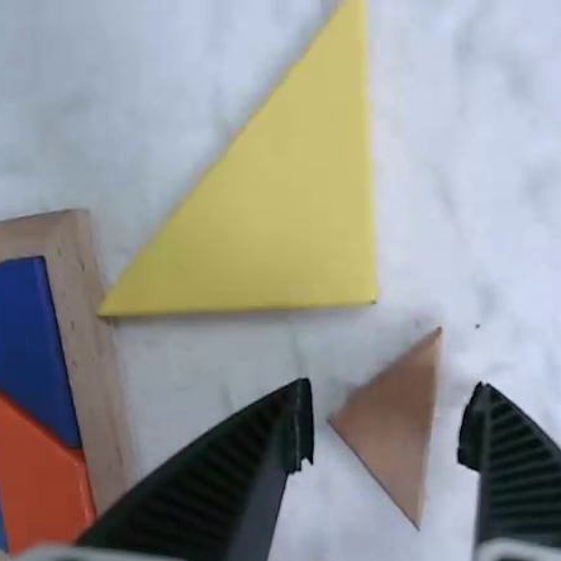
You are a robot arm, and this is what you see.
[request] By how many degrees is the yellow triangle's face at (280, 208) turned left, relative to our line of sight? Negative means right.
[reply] 12
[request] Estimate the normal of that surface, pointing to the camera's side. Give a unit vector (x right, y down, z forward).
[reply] x=-0.21, y=0.11, z=-0.97
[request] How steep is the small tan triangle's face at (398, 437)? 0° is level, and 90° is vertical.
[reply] 5°
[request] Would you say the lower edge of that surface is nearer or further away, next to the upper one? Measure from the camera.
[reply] further away
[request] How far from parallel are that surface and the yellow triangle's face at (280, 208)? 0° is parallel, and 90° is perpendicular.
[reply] 4°
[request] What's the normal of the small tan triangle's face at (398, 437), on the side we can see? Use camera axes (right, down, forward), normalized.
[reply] x=-0.16, y=0.15, z=-0.98
